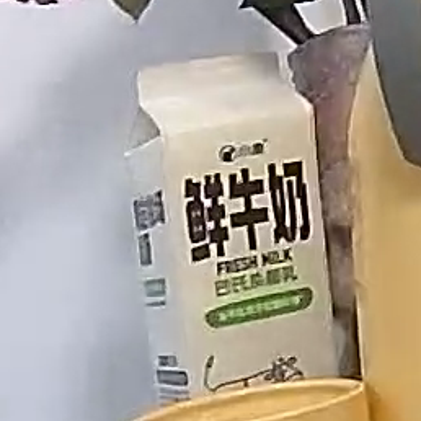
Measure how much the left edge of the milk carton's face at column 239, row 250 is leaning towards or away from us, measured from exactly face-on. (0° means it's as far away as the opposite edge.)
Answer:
Towards by 15 degrees.
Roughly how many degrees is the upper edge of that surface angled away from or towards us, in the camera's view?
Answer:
Away by 4 degrees.
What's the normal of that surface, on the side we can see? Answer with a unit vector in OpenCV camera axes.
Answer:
[0.24, -0.10, -0.97]
